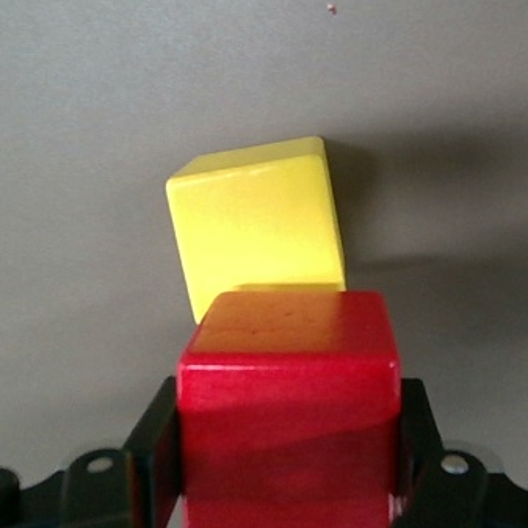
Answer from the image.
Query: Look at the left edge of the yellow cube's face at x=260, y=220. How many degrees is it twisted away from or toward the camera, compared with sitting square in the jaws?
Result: 1 deg toward.
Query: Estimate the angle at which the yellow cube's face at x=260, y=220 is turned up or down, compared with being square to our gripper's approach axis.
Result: 4 deg down.
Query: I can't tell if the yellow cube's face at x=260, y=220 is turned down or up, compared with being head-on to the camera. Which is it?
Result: Down.
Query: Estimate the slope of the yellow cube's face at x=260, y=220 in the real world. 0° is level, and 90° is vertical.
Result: 3 deg.
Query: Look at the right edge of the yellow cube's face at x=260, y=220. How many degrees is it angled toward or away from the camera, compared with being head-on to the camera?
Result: 6 deg toward.
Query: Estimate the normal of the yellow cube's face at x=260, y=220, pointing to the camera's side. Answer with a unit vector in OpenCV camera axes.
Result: x=-0.09, y=0.29, z=-0.95
